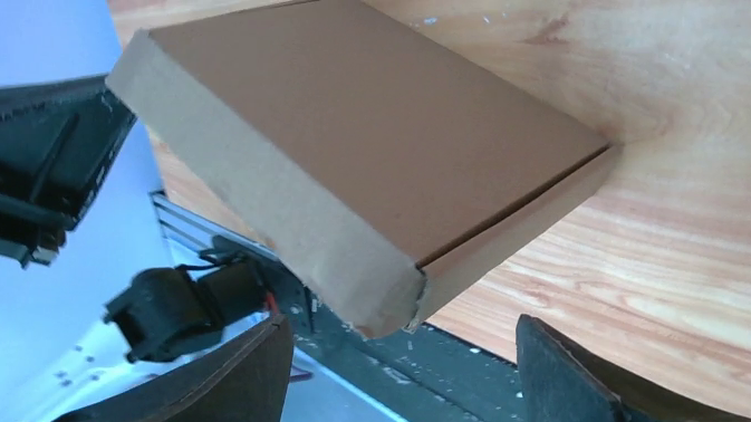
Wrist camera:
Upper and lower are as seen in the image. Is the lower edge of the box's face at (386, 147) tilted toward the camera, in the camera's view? yep
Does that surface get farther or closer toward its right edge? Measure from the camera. farther
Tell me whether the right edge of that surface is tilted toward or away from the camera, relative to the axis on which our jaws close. away
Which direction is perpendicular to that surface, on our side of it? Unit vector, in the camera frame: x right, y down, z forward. [0.11, -0.75, -0.66]
